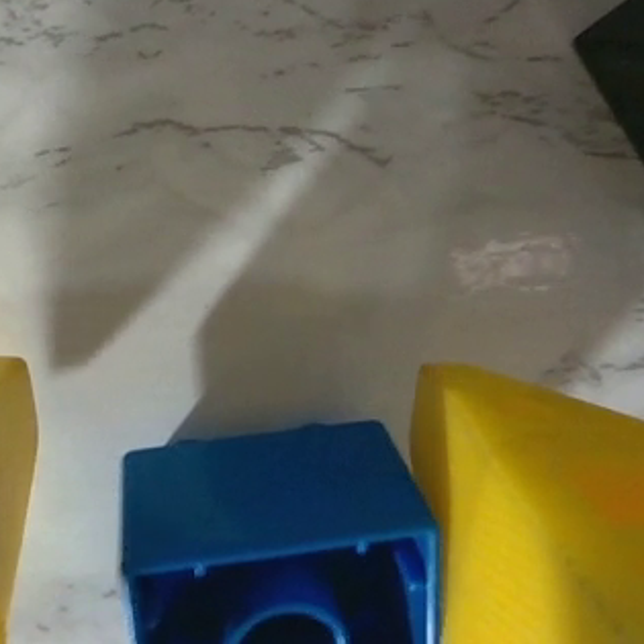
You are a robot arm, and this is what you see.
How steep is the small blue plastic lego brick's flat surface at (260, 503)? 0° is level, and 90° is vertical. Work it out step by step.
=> Normal (right, down, forward): (-0.01, -0.91, -0.41)
Up: (0.23, 0.42, -0.88)
Result: 88°
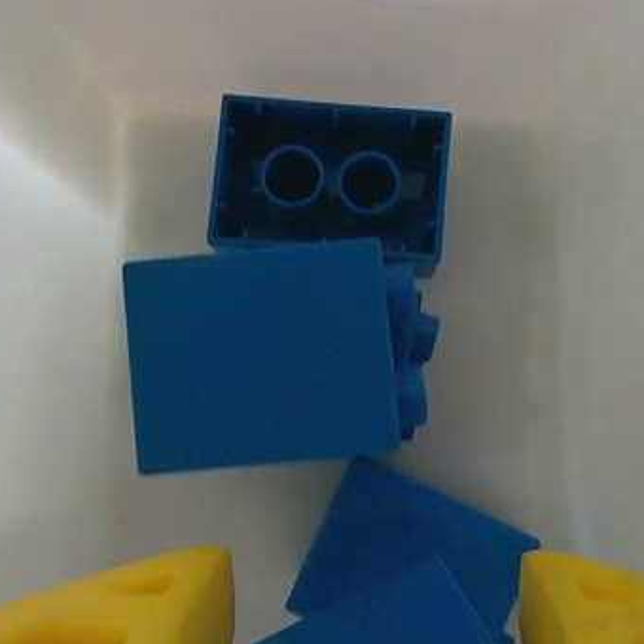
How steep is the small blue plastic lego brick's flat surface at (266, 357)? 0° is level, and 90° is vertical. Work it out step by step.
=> Normal (right, down, forward): (-0.07, -0.10, -0.99)
Up: (-0.06, -0.14, -0.99)
Result: 2°
